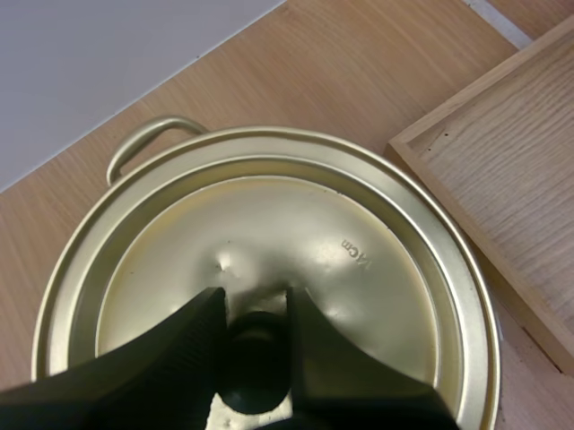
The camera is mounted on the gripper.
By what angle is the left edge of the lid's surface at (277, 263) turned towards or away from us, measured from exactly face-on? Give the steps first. Normal (right, down, forward): [-0.05, -0.11, -0.99]
Result: away by 5 degrees
